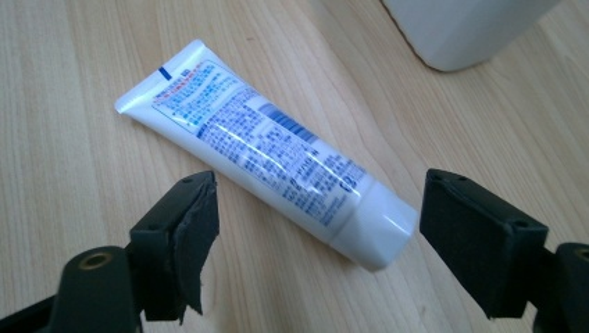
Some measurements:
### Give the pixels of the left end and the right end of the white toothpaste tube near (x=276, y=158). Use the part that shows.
(x=144, y=62) and (x=401, y=248)

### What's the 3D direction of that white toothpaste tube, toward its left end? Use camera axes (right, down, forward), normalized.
(-0.79, -0.57, 0.23)

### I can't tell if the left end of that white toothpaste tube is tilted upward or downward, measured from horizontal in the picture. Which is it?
Up

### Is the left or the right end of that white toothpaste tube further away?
Left

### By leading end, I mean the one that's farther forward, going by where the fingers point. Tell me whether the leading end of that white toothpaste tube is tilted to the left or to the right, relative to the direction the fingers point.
Left

